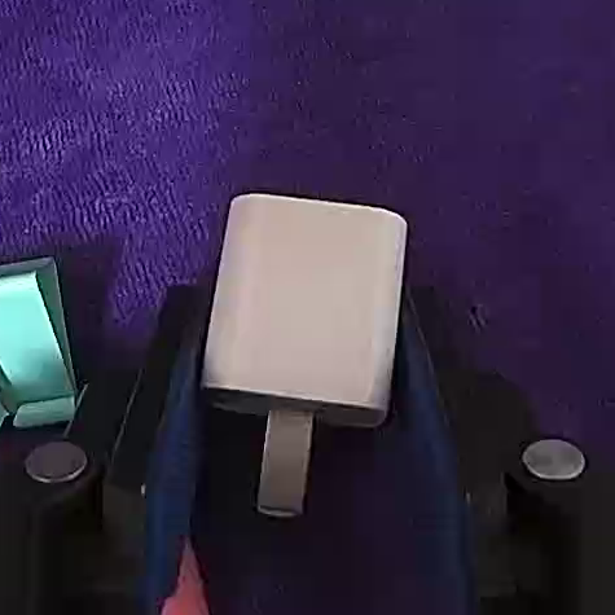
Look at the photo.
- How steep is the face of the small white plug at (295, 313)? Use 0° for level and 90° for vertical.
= 3 degrees
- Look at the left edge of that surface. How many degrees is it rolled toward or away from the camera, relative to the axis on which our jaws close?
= 4 degrees toward
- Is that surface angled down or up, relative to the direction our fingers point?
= Up
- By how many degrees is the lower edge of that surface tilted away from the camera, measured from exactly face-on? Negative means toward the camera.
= -10
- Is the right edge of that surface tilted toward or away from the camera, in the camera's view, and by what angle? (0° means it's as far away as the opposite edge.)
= 4 degrees away
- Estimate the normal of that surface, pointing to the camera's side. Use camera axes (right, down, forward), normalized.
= x=0.09, y=-0.19, z=-0.98
